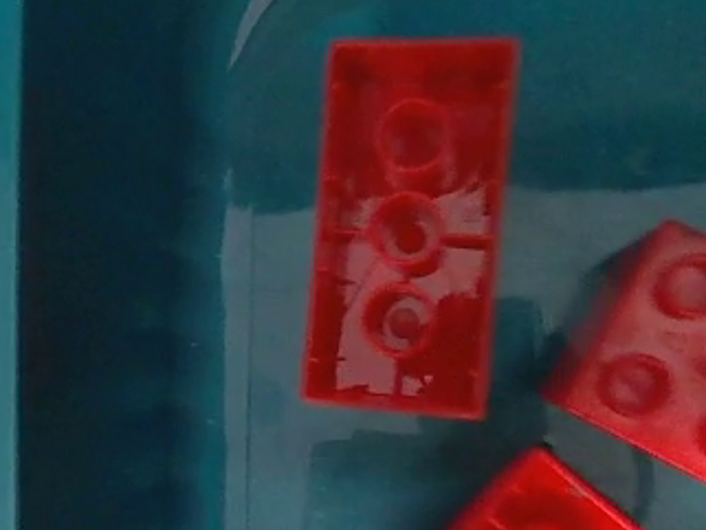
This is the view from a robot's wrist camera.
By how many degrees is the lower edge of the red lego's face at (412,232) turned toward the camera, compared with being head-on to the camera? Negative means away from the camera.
7
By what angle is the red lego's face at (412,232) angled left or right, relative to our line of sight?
Left by 4°.
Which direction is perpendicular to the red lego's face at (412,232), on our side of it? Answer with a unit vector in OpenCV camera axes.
x=-0.13, y=-0.08, z=-0.99
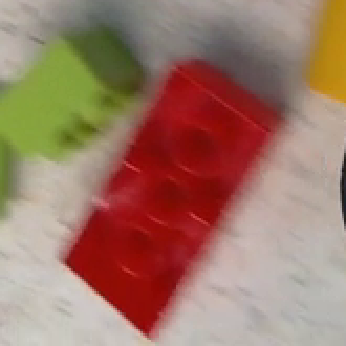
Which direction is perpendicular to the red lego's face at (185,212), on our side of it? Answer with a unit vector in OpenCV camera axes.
x=-0.35, y=0.20, z=-0.92
